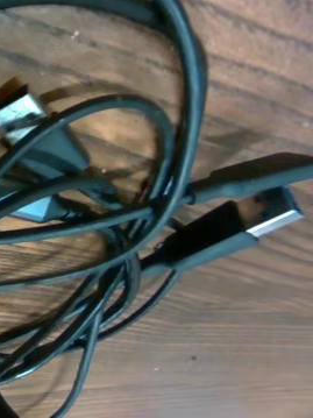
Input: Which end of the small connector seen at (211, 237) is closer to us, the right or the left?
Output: the right end
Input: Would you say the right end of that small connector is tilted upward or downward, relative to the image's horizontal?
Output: upward
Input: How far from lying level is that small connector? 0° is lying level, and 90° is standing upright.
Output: 16°
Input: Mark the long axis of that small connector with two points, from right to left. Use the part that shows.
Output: (294, 196) and (142, 270)
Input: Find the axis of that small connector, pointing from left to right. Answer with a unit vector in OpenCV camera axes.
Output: (0.73, -0.52, -0.45)
